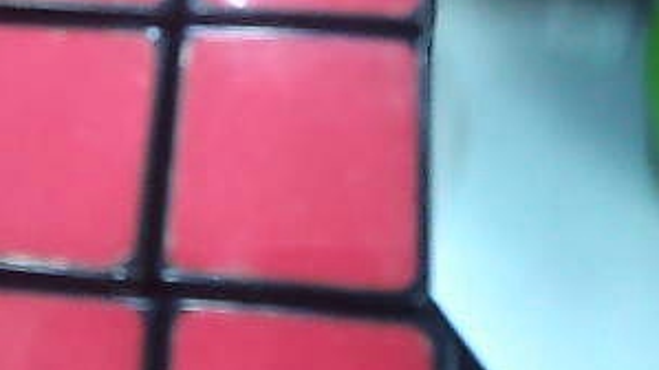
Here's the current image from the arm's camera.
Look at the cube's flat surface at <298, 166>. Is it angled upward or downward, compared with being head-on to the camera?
up
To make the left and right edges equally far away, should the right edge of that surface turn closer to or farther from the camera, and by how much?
turn it 4° farther from the camera
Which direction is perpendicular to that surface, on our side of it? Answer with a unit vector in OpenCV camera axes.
(-0.04, -0.22, -0.98)
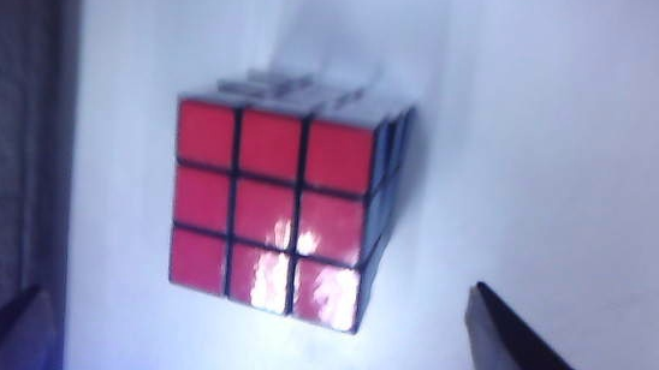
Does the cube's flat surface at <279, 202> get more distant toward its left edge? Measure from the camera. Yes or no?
yes
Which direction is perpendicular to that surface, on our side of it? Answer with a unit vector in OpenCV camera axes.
(-0.27, 0.28, -0.92)
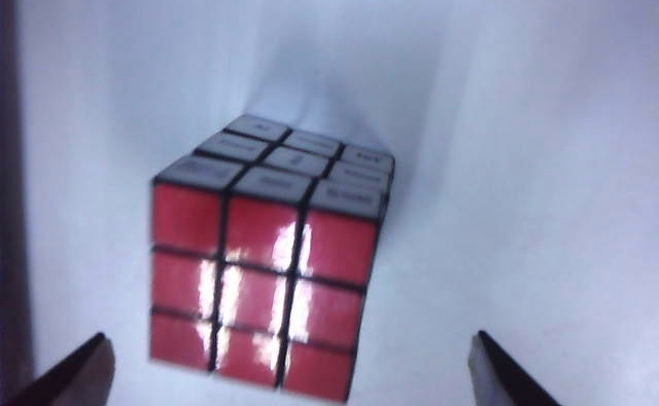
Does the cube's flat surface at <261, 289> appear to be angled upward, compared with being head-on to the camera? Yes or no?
no
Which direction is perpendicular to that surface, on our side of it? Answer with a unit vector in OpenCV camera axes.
(-0.12, 0.37, -0.92)
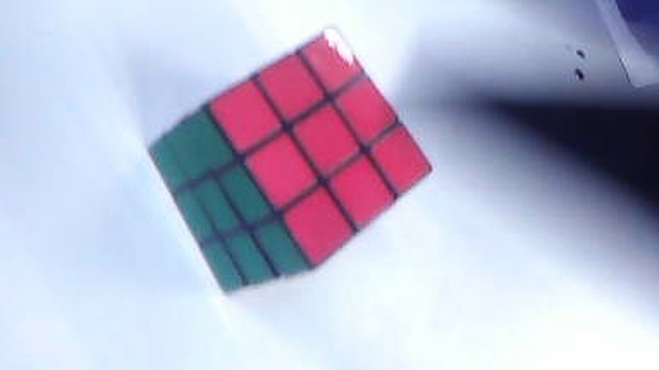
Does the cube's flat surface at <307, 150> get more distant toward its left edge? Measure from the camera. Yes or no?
no
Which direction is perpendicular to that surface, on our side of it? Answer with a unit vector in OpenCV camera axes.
(0.48, -0.26, -0.84)
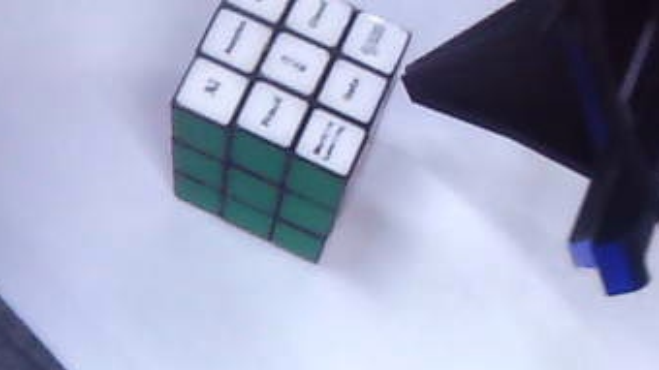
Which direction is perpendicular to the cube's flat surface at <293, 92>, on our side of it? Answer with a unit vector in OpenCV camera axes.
(0.14, -0.51, -0.85)
